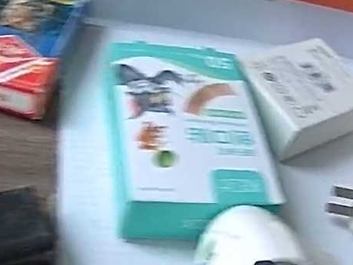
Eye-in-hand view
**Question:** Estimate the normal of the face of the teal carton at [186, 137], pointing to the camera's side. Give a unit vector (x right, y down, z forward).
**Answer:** (0.25, -0.65, -0.71)

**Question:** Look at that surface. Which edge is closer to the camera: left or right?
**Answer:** Left

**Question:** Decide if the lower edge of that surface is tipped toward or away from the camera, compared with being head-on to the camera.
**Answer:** Toward

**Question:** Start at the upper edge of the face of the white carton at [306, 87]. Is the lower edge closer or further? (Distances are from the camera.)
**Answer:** Closer

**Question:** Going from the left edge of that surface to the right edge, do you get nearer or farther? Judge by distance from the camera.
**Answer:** Farther

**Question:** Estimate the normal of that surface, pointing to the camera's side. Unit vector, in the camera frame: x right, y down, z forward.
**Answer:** (0.27, -0.65, -0.71)

